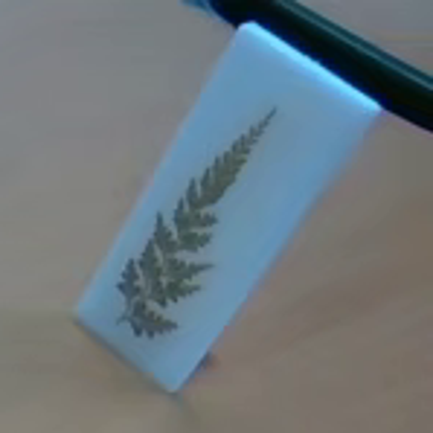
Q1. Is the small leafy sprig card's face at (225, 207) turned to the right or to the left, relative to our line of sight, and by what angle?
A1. 30° to the left.

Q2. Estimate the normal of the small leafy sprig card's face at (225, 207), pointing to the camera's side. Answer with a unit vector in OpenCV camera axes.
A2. (-0.50, 0.11, -0.86)

